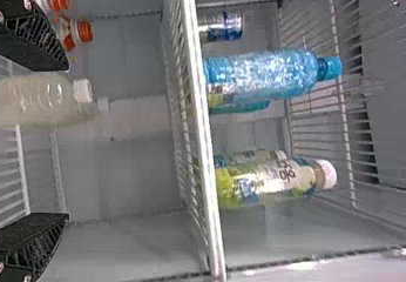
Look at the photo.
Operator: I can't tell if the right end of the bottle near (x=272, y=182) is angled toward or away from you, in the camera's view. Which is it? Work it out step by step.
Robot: Ends: right (x=335, y=171); left (x=216, y=192)
Axis, left to right (right, down, forward): x=0.97, y=-0.16, z=0.20
Result: away from me
